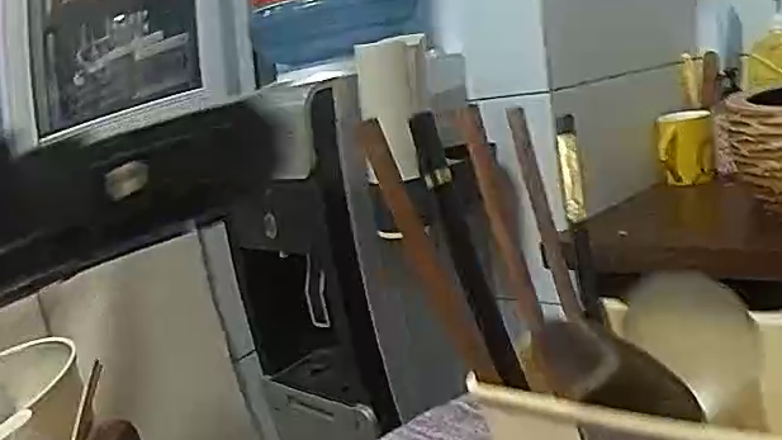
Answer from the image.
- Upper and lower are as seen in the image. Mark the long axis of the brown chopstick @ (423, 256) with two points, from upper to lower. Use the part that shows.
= (364, 119) and (492, 388)
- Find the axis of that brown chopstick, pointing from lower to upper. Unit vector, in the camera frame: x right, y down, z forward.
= [-0.45, -0.89, -0.01]
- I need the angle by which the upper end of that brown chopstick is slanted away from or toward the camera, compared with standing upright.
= away by 9°
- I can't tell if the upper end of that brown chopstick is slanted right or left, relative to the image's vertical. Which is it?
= left
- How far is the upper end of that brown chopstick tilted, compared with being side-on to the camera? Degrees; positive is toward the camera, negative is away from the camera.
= 4
